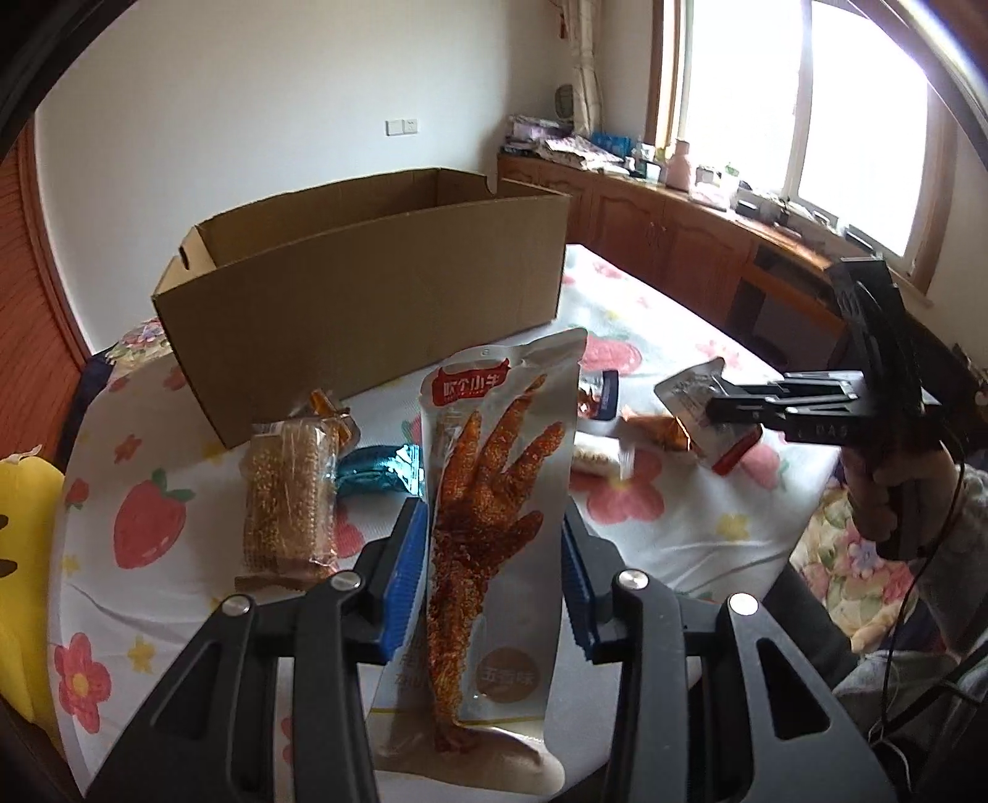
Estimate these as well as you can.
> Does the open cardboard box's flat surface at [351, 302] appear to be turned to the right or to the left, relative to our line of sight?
To the right
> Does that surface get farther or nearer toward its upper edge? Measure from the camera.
Nearer
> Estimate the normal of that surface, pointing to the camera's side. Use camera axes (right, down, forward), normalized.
[0.58, 0.58, -0.57]
